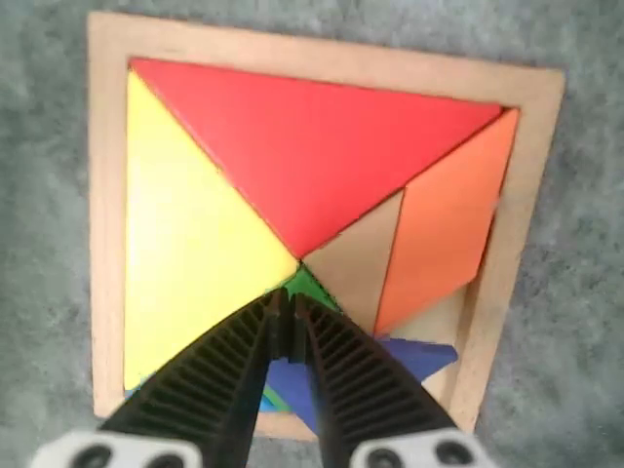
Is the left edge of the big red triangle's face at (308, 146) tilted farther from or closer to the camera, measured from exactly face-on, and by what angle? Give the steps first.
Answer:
Normal (right, down, forward): [-0.02, 0.27, -0.96]
Result: Farther by 2 degrees
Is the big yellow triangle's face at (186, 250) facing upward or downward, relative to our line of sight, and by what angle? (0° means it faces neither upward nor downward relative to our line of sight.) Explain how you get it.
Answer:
Normal (right, down, forward): [-0.04, 0.27, -0.96]
Result: Down by 19 degrees
